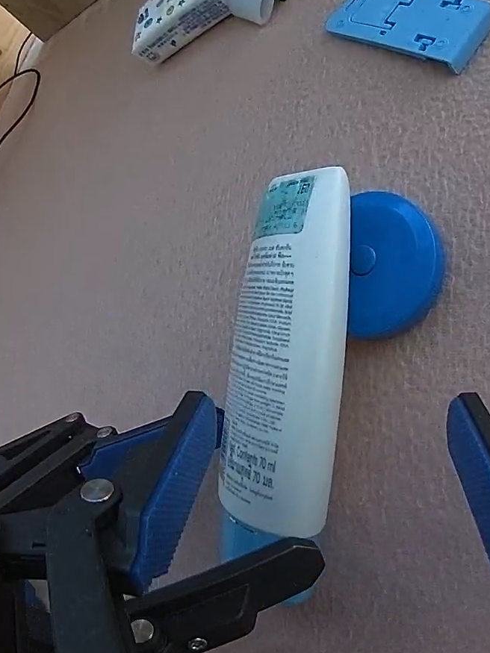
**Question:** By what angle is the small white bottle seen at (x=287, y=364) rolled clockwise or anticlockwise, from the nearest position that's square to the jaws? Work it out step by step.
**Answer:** Ends: upper (x=309, y=163); lower (x=269, y=564)
Axis, lower to upper (right, down, forward): [0.11, -0.99, -0.01]
Fingers: [0.17, -0.35, 0.92]
Result: clockwise by 6°

